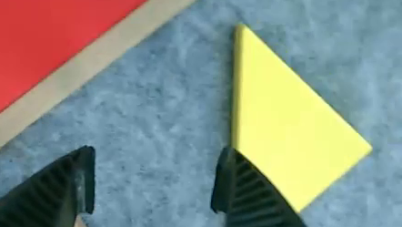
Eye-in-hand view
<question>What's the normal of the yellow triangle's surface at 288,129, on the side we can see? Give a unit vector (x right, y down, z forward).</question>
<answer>[0.18, 0.31, -0.93]</answer>
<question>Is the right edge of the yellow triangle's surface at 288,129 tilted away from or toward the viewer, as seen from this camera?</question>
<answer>away from the viewer</answer>
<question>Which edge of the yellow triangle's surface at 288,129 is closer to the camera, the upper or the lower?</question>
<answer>the upper edge</answer>
